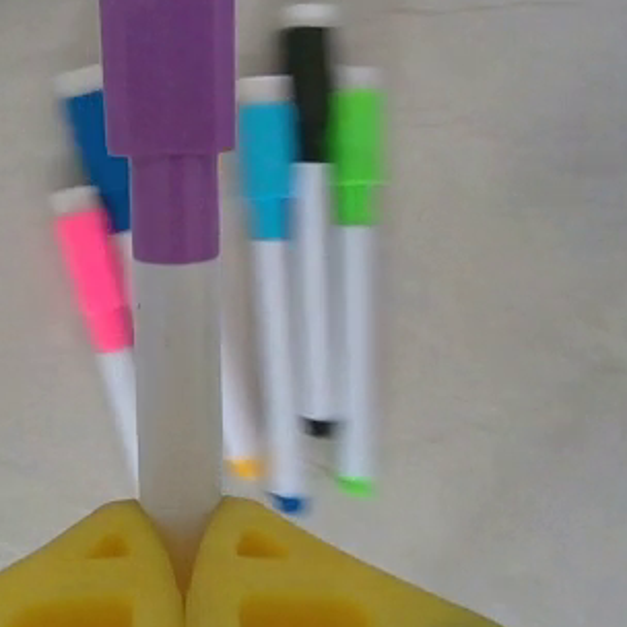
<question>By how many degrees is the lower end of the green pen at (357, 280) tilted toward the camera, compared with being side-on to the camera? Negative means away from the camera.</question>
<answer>-7</answer>
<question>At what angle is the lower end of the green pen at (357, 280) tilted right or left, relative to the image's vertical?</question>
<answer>0°</answer>
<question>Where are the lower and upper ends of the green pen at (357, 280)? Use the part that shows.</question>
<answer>(358, 495) and (355, 68)</answer>
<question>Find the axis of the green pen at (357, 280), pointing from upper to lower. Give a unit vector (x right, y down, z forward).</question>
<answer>[0.00, 0.99, 0.15]</answer>
